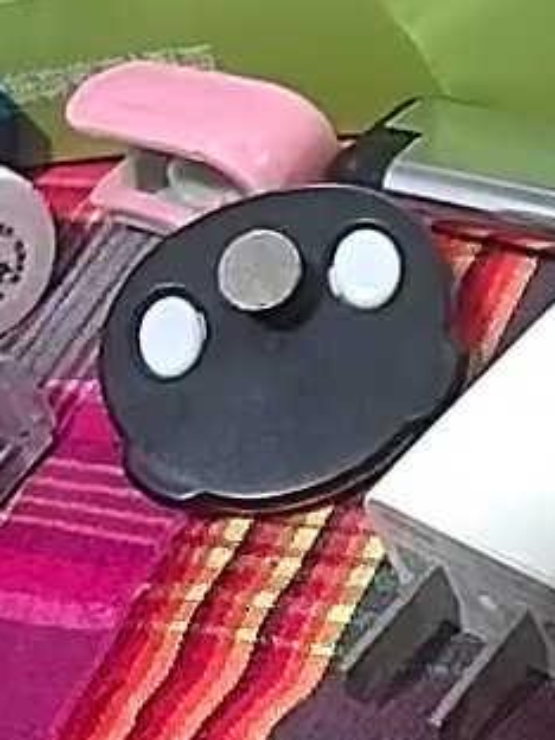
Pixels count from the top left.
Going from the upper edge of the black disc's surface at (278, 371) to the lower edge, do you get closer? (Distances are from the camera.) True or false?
True
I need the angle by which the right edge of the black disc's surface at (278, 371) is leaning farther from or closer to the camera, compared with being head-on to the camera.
Closer by 12°
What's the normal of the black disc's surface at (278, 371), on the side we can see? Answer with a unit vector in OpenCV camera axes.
x=-0.20, y=-0.38, z=-0.90
